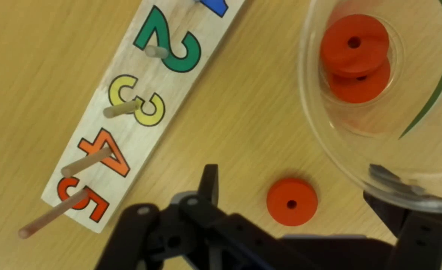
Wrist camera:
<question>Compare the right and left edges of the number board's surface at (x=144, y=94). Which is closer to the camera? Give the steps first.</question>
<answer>Normal (right, down, forward): (-0.14, 0.25, -0.96)
Result: right</answer>
